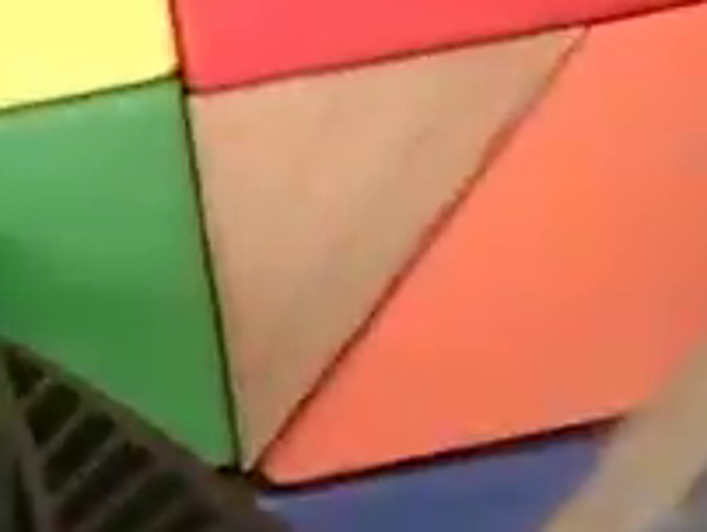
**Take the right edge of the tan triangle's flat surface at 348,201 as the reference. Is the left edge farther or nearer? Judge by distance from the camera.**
Nearer.

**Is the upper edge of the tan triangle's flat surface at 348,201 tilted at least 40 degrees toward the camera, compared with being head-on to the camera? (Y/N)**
N

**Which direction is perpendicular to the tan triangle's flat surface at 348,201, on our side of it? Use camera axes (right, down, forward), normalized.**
(0.29, 0.30, -0.91)

